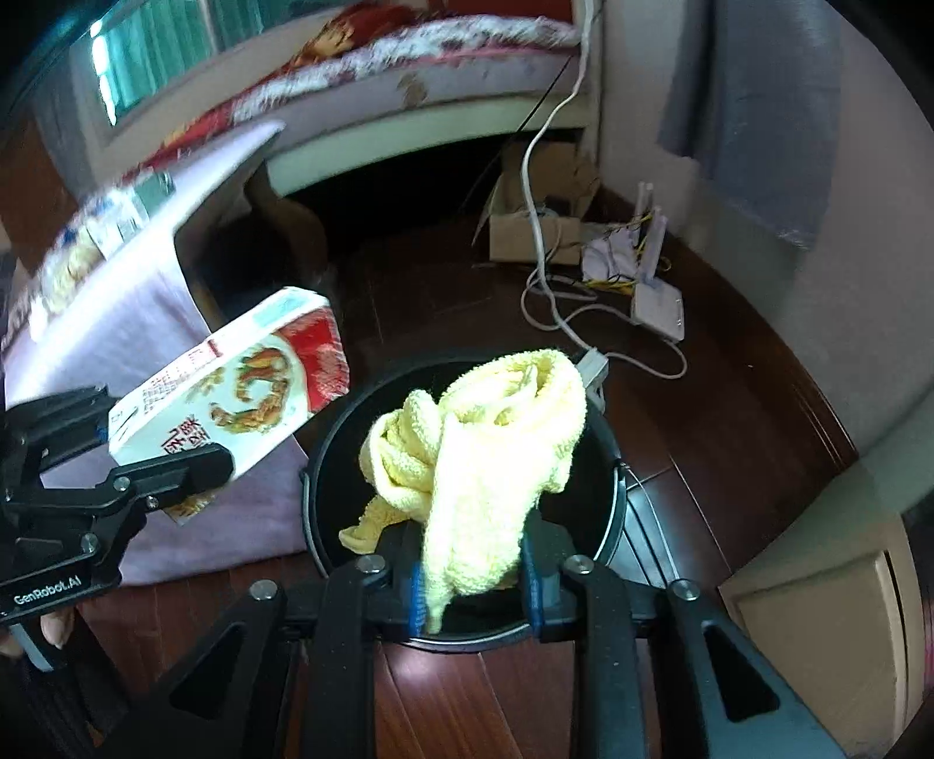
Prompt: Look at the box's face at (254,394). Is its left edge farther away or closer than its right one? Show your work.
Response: Normal (right, down, forward): x=0.77, y=0.23, z=-0.60
Result: closer

